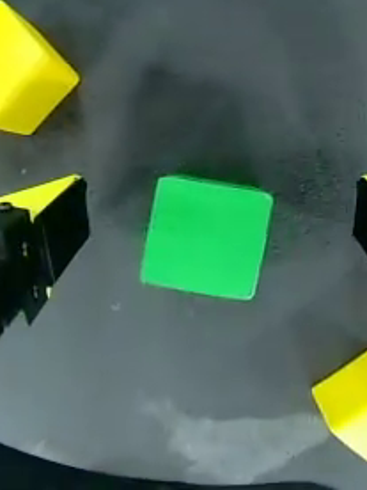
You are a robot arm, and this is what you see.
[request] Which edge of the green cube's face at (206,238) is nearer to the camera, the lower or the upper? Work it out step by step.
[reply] Normal (right, down, forward): [-0.11, 0.21, -0.97]
Result: the upper edge
